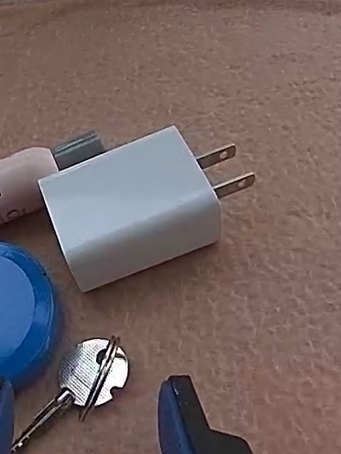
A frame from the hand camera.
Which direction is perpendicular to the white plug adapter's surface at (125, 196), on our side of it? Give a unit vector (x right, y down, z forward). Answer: x=-0.07, y=-0.50, z=-0.86
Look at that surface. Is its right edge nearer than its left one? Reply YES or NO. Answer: YES
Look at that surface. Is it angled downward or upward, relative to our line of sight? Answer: up
